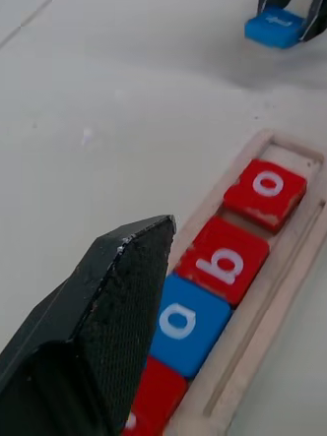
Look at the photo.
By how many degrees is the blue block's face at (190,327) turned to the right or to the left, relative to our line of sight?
left by 8 degrees

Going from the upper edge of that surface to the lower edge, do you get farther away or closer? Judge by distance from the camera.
closer

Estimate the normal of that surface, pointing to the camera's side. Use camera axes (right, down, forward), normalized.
[-0.17, -0.55, -0.82]

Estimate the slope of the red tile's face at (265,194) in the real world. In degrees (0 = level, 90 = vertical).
1 degree

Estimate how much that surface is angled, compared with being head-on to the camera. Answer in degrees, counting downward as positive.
-37

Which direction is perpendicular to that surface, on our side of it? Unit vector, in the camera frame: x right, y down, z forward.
[-0.20, -0.56, -0.81]

